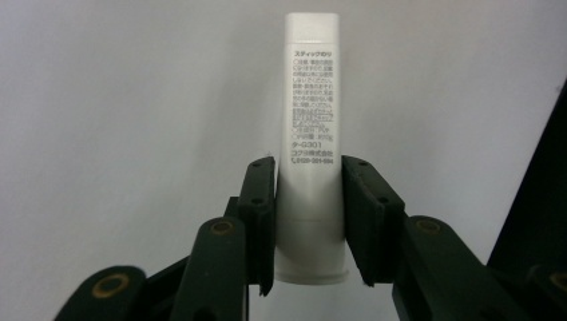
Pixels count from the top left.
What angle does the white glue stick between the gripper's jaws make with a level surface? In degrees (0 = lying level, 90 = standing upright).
4 deg
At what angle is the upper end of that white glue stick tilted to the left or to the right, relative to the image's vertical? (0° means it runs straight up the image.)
1 deg to the right
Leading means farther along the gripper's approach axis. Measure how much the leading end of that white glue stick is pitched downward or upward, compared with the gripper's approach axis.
66 deg upward
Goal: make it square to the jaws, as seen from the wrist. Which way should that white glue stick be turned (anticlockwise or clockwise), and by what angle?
turn it 2 deg anticlockwise
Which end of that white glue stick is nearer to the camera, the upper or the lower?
the lower end
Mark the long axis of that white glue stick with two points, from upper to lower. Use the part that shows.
(313,13) and (306,284)
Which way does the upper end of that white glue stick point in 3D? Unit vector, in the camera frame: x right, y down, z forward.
x=0.03, y=-0.99, z=0.11
